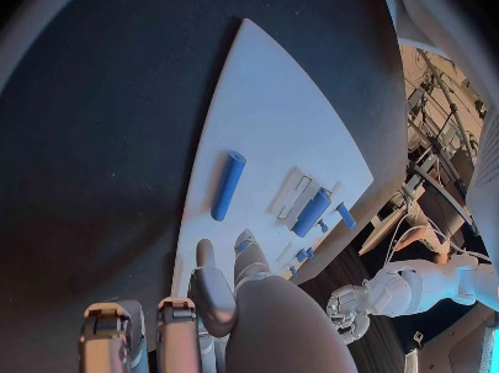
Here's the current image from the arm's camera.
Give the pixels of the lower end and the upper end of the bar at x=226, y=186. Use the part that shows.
x=215, y=219 and x=239, y=153

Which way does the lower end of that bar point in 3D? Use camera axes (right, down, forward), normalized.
[-0.45, 0.80, 0.40]

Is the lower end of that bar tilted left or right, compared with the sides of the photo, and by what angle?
20° left.

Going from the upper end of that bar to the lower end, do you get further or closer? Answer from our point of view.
Further.

